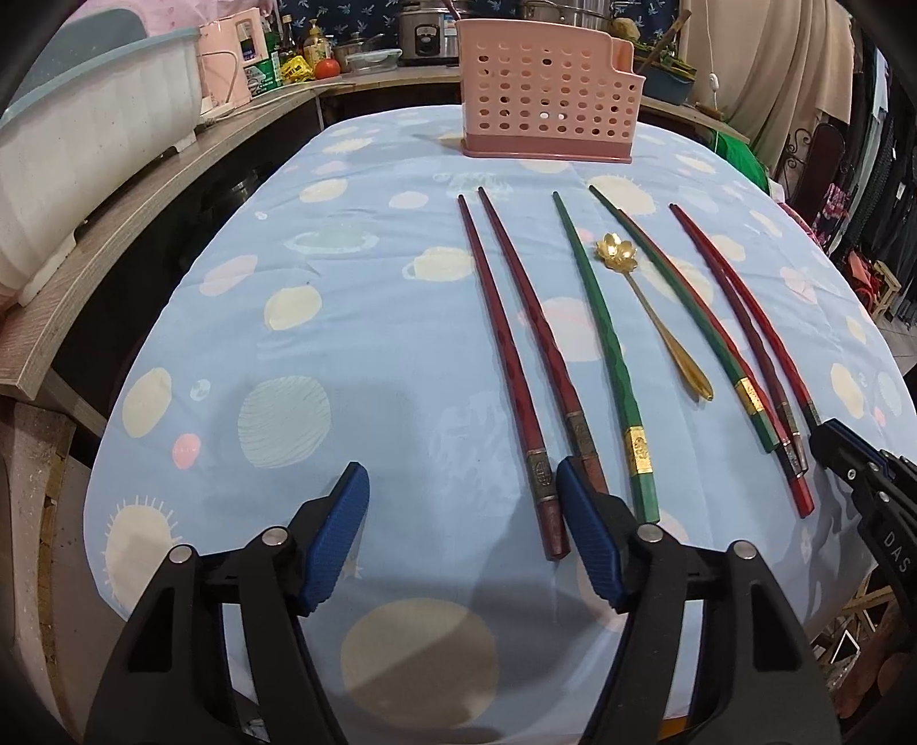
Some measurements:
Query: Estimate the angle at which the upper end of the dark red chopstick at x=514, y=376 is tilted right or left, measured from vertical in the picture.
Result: 15° left
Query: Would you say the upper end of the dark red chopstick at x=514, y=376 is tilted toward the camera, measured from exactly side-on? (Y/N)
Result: N
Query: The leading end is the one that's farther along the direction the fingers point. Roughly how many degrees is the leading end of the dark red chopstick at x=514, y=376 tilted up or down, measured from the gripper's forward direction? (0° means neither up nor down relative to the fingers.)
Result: 39° up
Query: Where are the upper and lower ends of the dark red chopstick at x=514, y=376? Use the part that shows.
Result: x=459, y=195 and x=559, y=559
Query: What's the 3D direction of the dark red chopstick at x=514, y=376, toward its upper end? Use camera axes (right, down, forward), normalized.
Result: x=-0.14, y=-0.81, z=0.58
